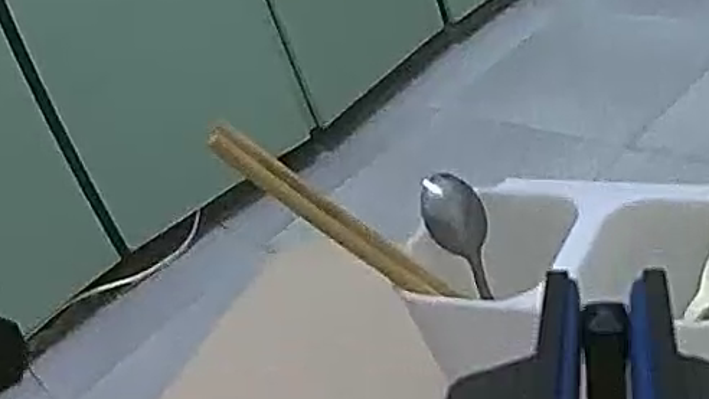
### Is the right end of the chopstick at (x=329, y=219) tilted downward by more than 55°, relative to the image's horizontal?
No

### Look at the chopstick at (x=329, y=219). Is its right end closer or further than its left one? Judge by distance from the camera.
Further

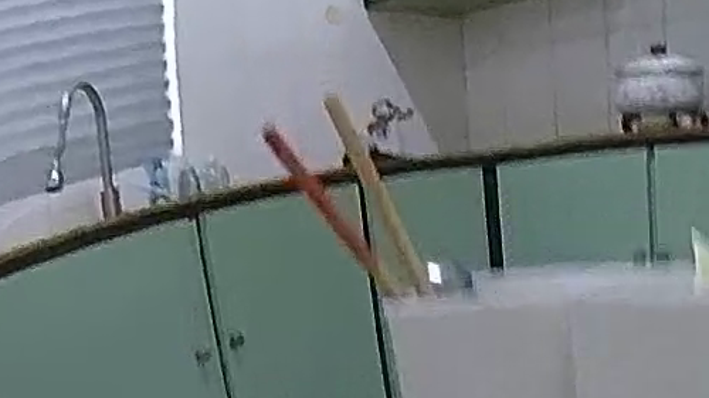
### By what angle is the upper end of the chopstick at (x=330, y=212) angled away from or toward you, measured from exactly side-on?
0°

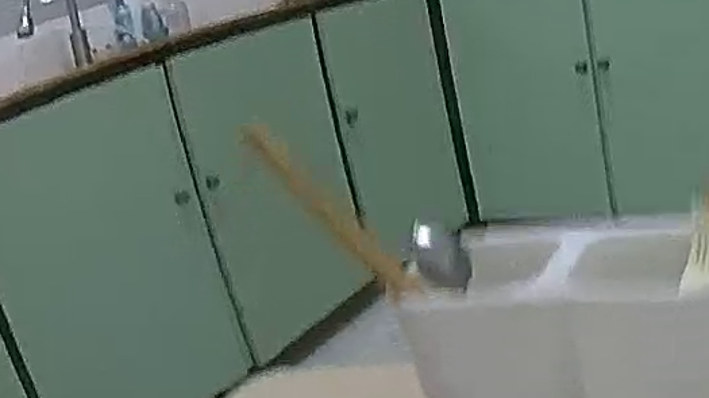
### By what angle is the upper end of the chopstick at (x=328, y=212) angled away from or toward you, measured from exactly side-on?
Toward by 13°

